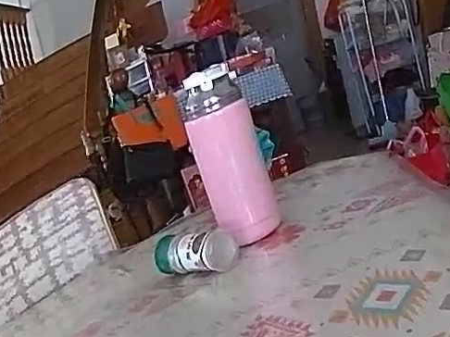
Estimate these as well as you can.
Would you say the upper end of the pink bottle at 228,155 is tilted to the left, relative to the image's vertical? yes
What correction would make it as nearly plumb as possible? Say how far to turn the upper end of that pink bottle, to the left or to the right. 0 degrees
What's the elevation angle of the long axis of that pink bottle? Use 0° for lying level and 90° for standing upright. 87 degrees
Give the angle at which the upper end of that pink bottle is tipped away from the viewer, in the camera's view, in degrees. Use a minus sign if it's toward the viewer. -6
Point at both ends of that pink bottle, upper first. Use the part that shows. 203,70 and 258,240
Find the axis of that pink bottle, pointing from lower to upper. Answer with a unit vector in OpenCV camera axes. (-0.37, -0.92, -0.12)
